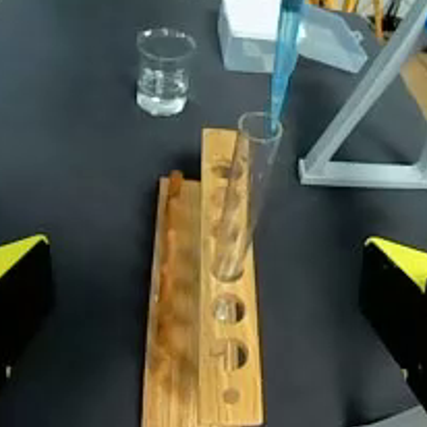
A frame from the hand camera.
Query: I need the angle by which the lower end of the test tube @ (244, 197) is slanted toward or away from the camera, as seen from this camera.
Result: away by 54 degrees
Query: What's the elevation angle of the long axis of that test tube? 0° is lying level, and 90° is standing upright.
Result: 88 degrees
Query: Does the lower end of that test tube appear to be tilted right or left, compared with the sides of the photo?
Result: left
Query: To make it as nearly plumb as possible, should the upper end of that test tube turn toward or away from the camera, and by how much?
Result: turn it away from the camera by 2 degrees
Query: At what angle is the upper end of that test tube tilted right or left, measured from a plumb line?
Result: left by 2 degrees
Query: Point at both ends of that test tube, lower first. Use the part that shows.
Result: (221, 281) and (265, 112)
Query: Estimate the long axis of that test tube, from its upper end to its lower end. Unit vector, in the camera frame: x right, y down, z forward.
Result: (-0.11, 0.58, 0.81)
